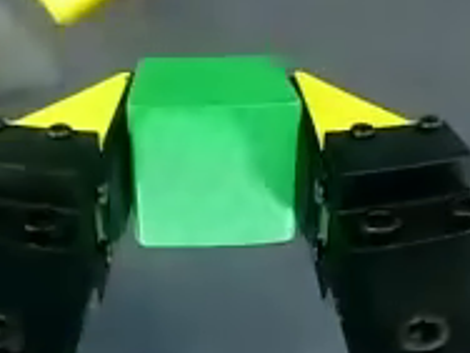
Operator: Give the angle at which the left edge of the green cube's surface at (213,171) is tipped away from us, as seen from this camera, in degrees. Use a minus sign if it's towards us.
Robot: 0
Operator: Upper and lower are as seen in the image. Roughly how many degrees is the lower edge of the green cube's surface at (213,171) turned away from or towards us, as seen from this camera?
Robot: 22 degrees away
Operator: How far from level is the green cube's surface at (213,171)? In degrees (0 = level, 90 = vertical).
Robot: 9 degrees
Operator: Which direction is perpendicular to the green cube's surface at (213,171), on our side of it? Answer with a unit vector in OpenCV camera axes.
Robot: (0.04, 0.39, -0.92)
